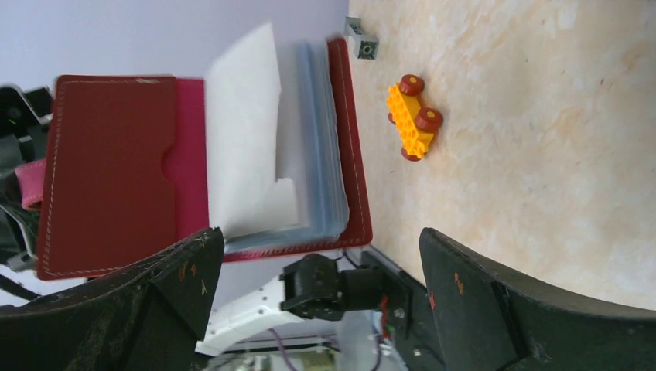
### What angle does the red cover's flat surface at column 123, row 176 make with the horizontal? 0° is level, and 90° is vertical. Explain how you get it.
Normal (right, down, forward): (0.22, -0.17, -0.96)
Up: (-0.98, 0.00, -0.21)
Result: 89 degrees

